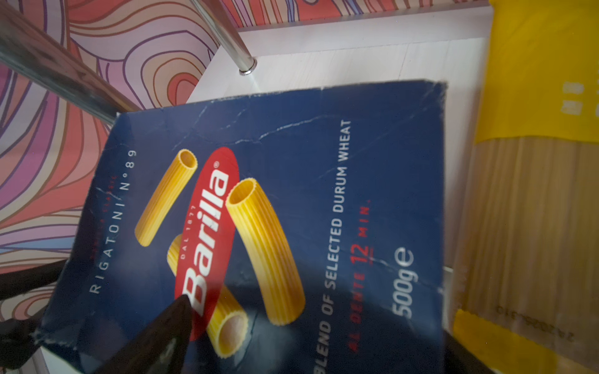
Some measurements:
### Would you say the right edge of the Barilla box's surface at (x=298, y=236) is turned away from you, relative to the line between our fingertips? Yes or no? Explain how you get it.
Normal (right, down, forward): (-0.37, -0.29, -0.88)
Line between the fingertips: (1.00, 0.00, 0.07)
Result: No.

